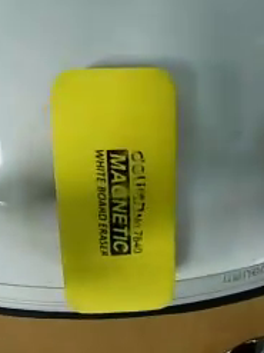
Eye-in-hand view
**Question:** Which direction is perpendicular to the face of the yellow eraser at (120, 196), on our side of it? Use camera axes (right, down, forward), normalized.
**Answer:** [0.09, 0.20, -0.97]

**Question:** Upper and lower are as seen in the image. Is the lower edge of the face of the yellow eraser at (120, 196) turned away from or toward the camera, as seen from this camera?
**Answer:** away

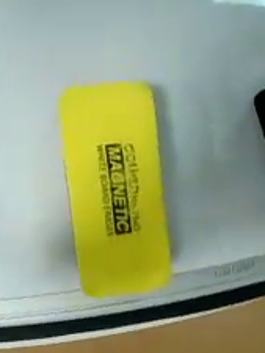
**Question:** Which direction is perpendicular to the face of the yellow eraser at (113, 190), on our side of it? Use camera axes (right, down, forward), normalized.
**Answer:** [0.12, -0.04, -0.99]

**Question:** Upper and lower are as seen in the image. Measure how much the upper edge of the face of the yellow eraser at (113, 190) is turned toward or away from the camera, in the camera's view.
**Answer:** 0°

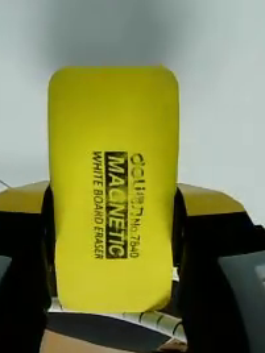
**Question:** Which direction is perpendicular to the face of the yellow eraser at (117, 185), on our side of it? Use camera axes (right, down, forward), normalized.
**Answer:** [0.11, 0.16, -0.98]

